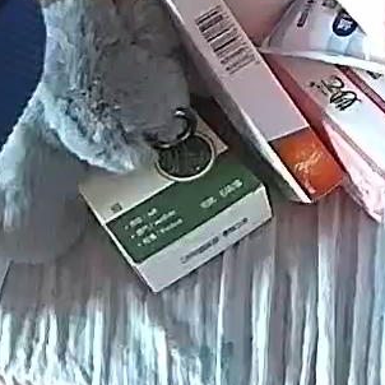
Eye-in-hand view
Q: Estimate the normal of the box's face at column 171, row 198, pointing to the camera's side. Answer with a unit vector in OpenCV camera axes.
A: x=-0.15, y=-0.42, z=-0.89
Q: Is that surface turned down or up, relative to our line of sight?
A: Up.
